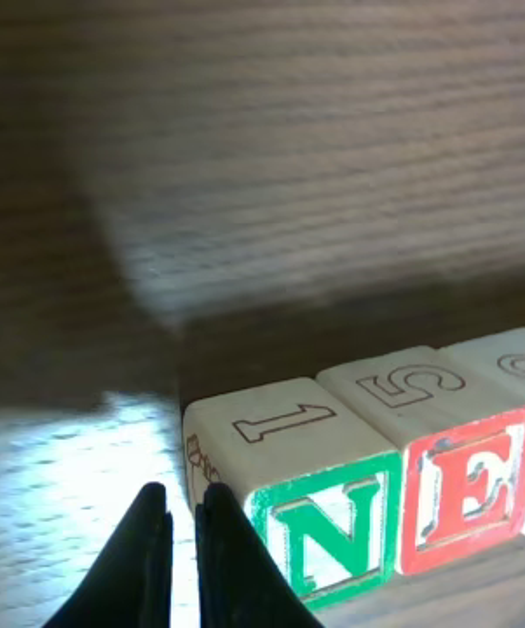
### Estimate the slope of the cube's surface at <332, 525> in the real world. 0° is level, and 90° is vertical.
7°

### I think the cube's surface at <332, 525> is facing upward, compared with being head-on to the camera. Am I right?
no

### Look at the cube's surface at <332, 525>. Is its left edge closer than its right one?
yes

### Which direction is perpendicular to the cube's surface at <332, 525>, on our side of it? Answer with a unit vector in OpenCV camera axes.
[0.44, 0.19, -0.88]

